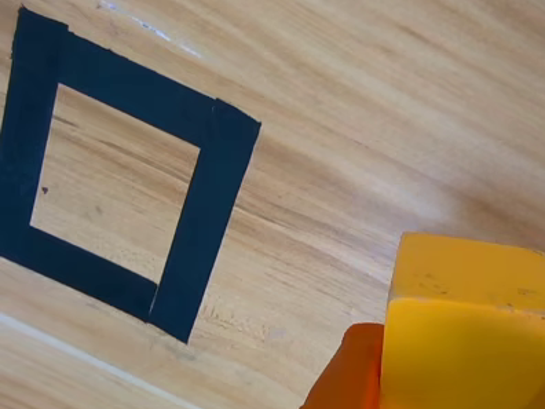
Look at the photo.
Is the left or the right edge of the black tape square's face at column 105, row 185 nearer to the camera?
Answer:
The right edge
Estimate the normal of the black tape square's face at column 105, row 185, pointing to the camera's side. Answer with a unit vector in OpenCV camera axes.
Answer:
[-0.40, 0.11, -0.91]
